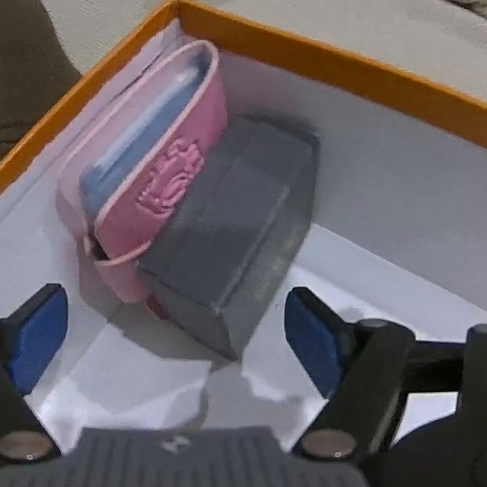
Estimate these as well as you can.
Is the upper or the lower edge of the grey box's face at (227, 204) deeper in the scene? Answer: The upper edge.
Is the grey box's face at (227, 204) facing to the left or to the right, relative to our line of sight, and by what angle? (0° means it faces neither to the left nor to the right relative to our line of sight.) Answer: To the left by 12 deg.
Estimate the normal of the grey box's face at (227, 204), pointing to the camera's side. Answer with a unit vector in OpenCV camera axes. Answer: [-0.15, -0.42, -0.90]
